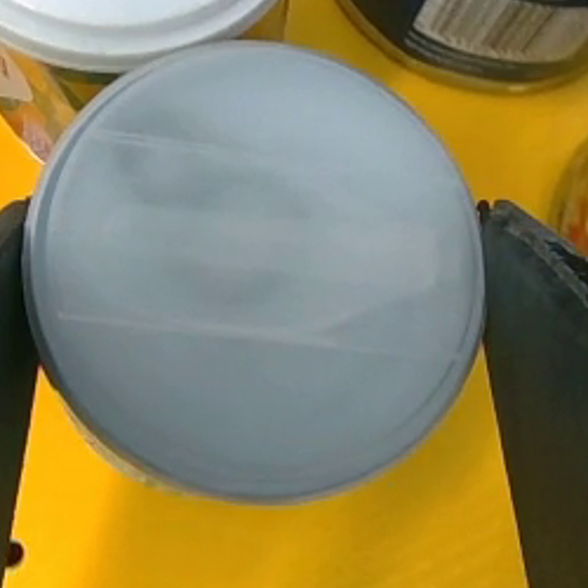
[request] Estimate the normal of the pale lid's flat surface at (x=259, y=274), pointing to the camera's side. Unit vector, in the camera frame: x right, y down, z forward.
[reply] x=0.14, y=-0.17, z=-0.97
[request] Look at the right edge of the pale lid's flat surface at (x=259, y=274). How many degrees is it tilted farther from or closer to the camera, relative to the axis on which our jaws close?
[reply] 7 degrees farther
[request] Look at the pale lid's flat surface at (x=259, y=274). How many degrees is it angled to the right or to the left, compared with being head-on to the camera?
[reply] 6 degrees right
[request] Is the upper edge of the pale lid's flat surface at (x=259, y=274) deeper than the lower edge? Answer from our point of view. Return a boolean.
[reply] True
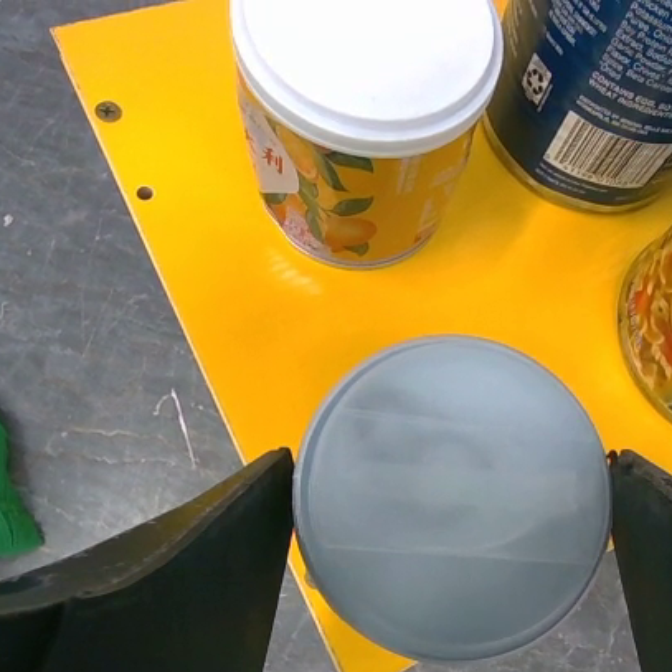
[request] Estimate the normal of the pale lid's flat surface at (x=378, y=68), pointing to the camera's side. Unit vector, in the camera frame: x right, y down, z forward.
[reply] x=0.05, y=-0.29, z=-0.95
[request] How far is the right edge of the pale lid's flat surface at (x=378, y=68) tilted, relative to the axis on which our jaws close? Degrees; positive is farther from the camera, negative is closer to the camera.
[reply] 13
